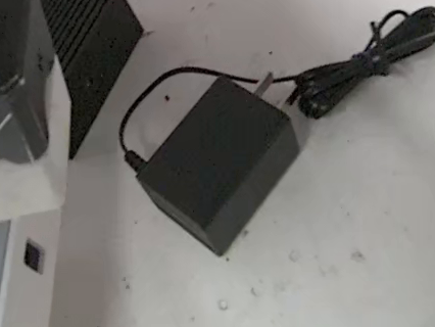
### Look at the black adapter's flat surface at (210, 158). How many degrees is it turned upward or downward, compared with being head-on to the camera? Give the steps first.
Normal (right, down, forward): (-0.25, -0.47, -0.85)
Result: 29 degrees up

